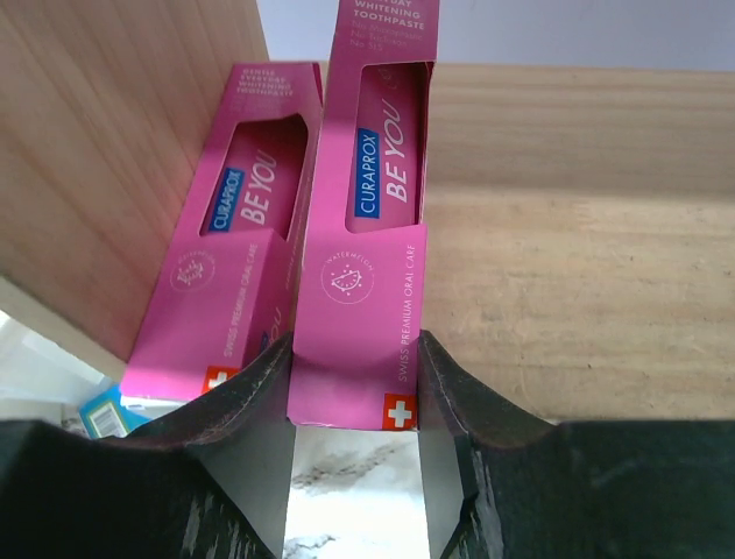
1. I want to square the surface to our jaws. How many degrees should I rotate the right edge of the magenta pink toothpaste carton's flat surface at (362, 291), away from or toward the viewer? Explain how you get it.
Normal (right, down, forward): [0.07, -0.25, -0.97]
Line between the fingertips: [1.00, -0.01, -0.02]
Result: Turn it toward the viewer by 5°.
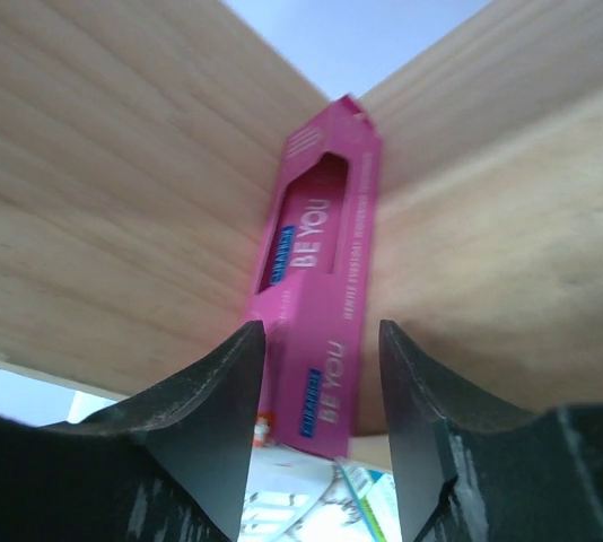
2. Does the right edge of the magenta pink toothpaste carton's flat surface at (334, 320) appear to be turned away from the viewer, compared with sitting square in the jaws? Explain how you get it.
Normal (right, down, forward): [0.54, -0.35, -0.76]
Line between the fingertips: [1.00, -0.01, -0.08]
Result: Yes.
